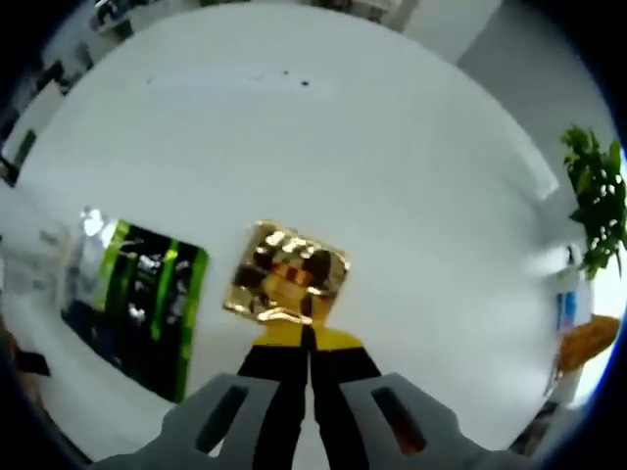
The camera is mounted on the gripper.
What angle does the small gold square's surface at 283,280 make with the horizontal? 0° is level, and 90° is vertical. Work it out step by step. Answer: Normal (right, down, forward): [0.16, -0.26, -0.95]
Up: [0.19, -0.28, -0.94]
Result: 2°
